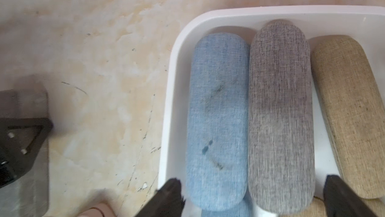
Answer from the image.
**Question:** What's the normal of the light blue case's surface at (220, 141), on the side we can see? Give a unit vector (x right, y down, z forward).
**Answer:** x=-0.14, y=0.02, z=-0.99

